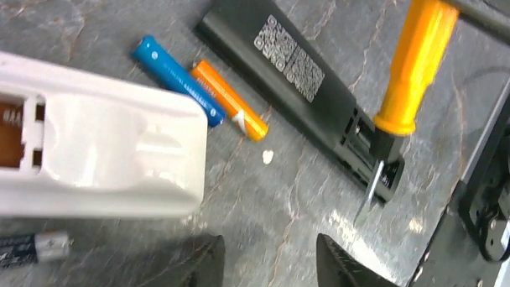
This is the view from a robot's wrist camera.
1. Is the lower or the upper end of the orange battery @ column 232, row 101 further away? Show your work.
Ends: lower column 264, row 136; upper column 196, row 64
Axis, upper to lower (right, down, forward): x=0.67, y=0.68, z=0.30
Result: lower
